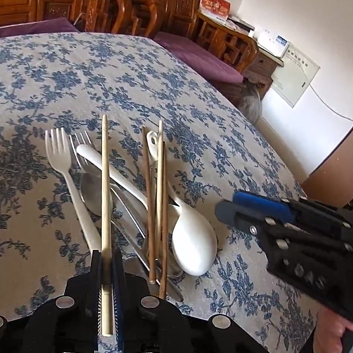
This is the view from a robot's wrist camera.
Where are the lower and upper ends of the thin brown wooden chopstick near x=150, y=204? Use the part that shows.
x=152, y=283 and x=143, y=126
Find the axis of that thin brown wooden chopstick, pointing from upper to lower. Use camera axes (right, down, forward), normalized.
[0.13, 0.72, -0.68]
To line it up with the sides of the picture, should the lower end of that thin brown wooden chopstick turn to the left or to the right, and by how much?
turn it to the left by 3°
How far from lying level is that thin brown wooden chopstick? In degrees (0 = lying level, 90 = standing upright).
4°
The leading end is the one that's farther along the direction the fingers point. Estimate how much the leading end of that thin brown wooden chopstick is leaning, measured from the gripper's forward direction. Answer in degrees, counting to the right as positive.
5
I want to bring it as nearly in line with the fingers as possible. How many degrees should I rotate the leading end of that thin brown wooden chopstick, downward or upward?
turn it downward by 37°
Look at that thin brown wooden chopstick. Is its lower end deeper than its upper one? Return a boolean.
false
